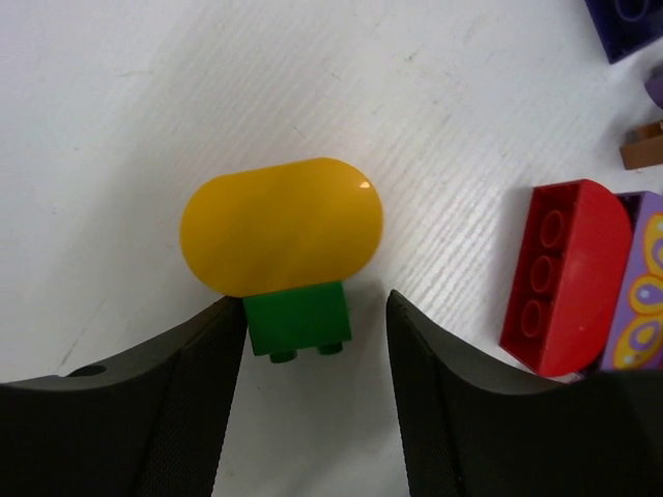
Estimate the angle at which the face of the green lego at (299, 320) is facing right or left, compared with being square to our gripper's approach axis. Left by 2°
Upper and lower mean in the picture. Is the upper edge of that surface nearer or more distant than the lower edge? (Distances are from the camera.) Nearer
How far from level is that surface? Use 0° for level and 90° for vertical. 2°
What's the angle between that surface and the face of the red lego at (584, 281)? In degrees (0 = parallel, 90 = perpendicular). 3°
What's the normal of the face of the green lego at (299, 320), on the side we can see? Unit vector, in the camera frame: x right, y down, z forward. (-0.02, 0.11, -0.99)
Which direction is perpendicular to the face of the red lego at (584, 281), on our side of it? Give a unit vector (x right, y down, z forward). (-0.04, 0.06, -1.00)
